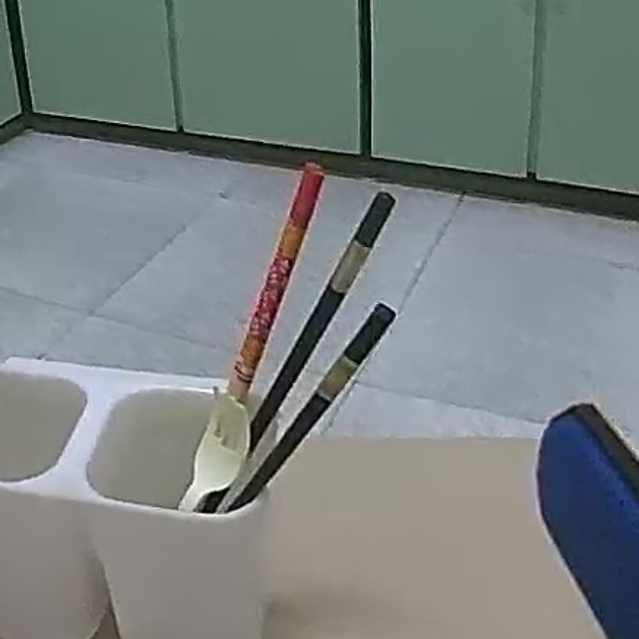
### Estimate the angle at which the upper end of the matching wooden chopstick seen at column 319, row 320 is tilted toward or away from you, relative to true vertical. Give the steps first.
Ends: upper column 389, row 192; lower column 245, row 445
Axis, lower to upper (right, down, forward): (0.46, -0.82, -0.32)
Up: (-0.01, -0.83, -0.55)
Result: 12° away from me.

